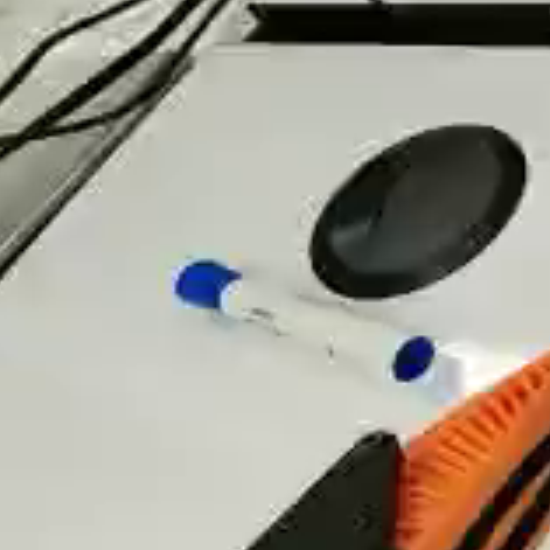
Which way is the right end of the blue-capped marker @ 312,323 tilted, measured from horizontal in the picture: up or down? Down
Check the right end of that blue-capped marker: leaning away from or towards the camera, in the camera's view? Towards the camera
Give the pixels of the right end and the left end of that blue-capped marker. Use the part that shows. 431,367 and 179,274
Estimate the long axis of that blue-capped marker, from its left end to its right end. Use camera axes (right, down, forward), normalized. (0.57, 0.26, -0.78)
